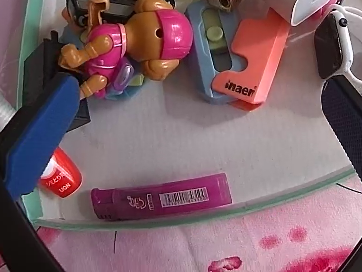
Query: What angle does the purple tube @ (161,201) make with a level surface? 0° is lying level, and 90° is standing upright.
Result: 1°
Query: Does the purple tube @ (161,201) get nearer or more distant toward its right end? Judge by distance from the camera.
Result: nearer
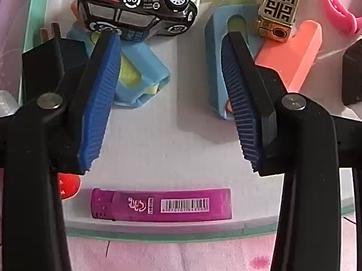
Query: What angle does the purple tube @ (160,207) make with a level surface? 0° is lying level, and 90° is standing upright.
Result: 2°
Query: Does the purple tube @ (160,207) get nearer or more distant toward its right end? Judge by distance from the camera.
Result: nearer
